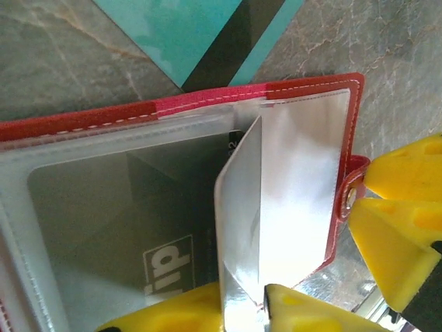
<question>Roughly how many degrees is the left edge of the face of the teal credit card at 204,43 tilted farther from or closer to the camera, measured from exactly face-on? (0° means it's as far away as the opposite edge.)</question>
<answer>36 degrees closer.</answer>
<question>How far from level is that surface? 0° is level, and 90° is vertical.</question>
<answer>0 degrees.</answer>
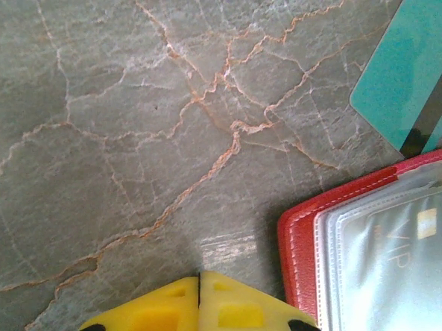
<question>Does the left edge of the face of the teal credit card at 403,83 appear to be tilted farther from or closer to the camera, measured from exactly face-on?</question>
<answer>Closer.</answer>
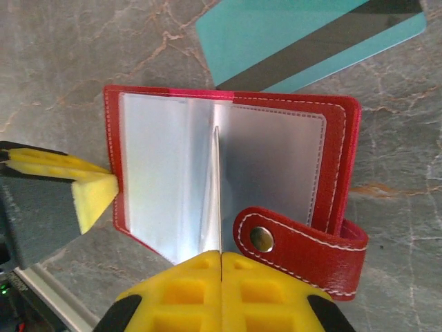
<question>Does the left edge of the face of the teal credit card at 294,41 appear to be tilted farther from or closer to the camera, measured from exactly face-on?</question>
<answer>Farther.</answer>
